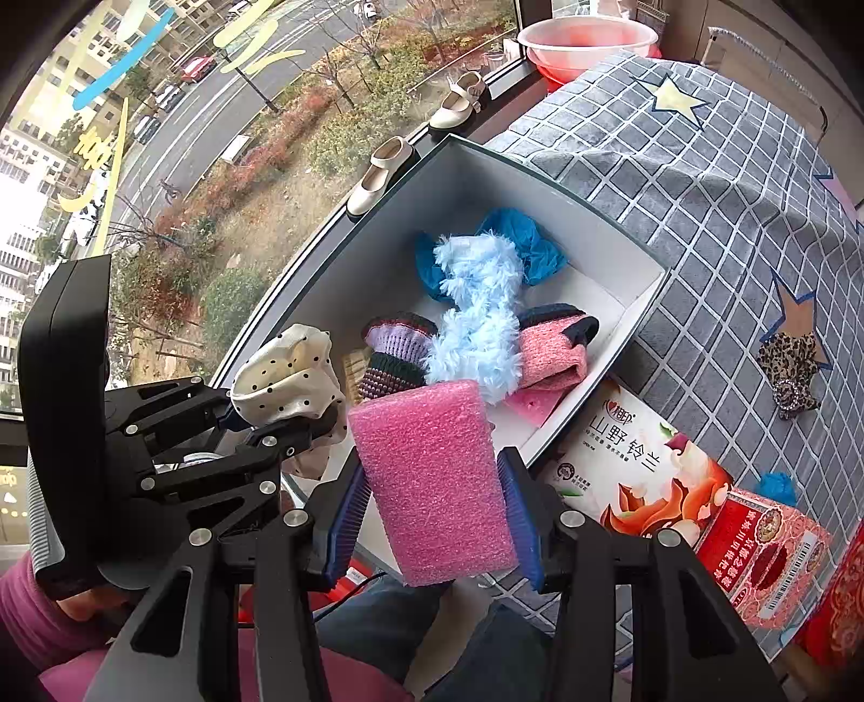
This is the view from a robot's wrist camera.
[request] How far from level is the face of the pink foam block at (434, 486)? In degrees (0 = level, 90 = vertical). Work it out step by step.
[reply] Normal (right, down, forward): (-0.05, -0.10, -0.99)
Up: (-0.23, -0.16, -0.96)
Result: 11°.
